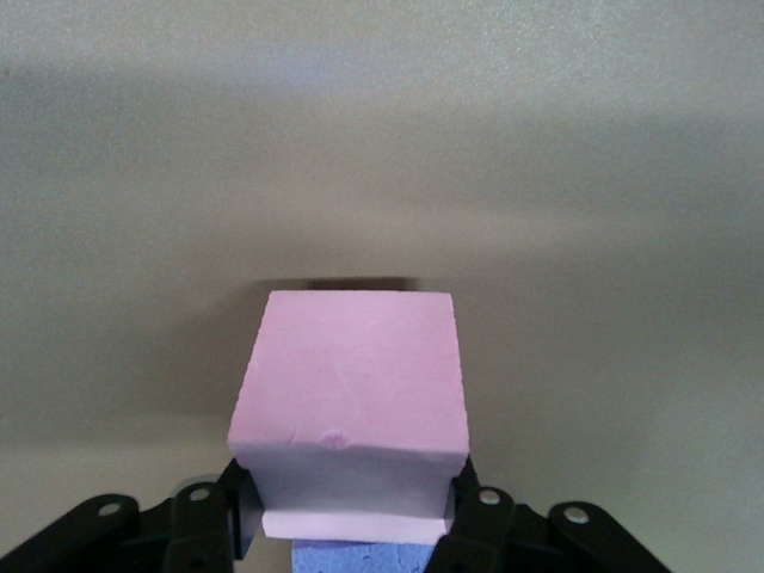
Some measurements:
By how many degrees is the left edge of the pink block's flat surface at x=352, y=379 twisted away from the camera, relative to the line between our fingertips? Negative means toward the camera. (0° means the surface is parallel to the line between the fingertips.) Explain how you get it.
Normal (right, down, forward): [0.01, -0.69, -0.72]
Line between the fingertips: [1.00, -0.02, -0.01]
Result: -2
